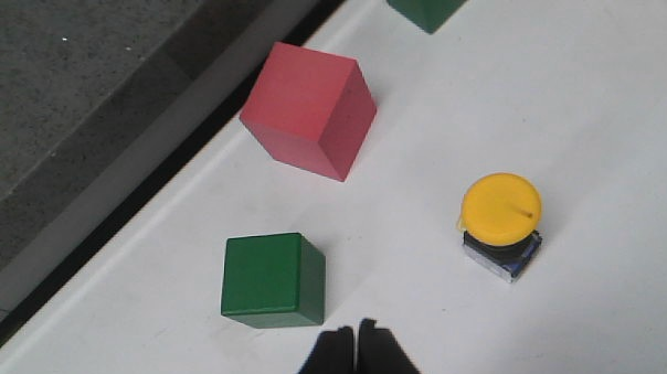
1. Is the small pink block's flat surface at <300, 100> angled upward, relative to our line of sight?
yes
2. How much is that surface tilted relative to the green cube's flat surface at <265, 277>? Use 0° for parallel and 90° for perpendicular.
1 deg
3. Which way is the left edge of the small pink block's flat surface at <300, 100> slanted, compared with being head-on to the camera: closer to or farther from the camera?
farther
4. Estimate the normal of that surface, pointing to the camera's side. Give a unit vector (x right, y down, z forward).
(-0.29, -0.36, -0.89)
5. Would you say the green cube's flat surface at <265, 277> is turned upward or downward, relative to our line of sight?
up
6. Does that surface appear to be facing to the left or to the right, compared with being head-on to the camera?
left
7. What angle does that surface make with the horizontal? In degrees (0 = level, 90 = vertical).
1 deg
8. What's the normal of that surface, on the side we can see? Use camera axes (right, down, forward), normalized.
(-0.30, -0.38, -0.88)
